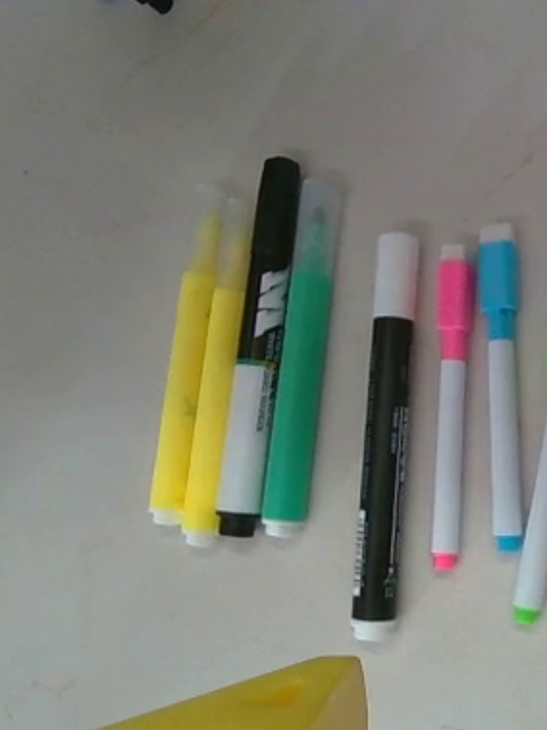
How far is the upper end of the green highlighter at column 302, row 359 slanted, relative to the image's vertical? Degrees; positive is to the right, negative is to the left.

7

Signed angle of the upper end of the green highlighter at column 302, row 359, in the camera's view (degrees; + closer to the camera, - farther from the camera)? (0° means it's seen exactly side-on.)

-10

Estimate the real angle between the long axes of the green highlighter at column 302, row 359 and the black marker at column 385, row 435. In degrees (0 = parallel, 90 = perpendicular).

2 degrees

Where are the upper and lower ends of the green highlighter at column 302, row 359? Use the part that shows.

column 324, row 179 and column 281, row 536

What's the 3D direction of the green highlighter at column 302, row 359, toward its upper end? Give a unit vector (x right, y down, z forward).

[0.13, -0.98, 0.15]

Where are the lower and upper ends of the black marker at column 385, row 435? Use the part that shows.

column 372, row 640 and column 399, row 233

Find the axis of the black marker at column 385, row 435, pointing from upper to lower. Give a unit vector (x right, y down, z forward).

[-0.09, 0.98, -0.16]

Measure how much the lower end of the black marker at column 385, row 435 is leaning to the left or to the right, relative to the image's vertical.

to the left by 4 degrees

